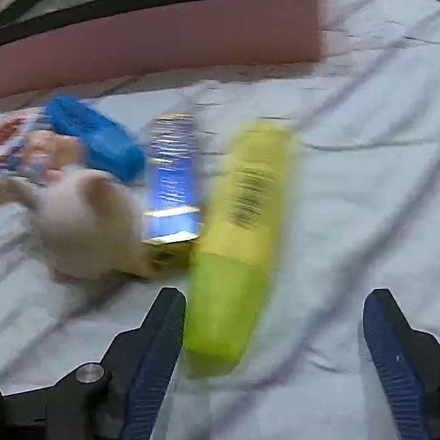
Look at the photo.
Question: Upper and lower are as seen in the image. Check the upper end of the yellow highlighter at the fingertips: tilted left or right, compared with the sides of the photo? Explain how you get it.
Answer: Ends: upper 272,118; lower 205,378
Result: Right

